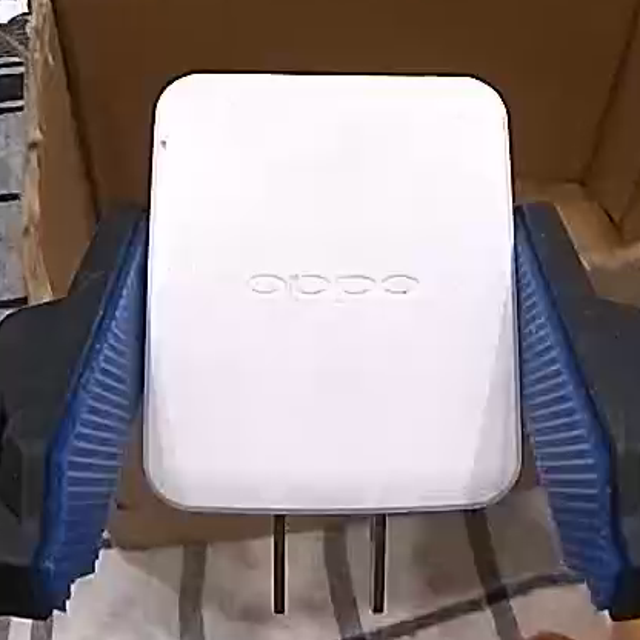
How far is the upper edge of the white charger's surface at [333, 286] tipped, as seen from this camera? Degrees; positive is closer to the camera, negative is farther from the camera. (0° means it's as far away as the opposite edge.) -6
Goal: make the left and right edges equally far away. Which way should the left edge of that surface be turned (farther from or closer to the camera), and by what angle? turn it farther from the camera by 5°
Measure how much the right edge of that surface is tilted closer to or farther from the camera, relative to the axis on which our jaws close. farther from the camera by 4°
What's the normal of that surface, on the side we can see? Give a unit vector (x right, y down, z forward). (0.08, -0.06, -0.99)
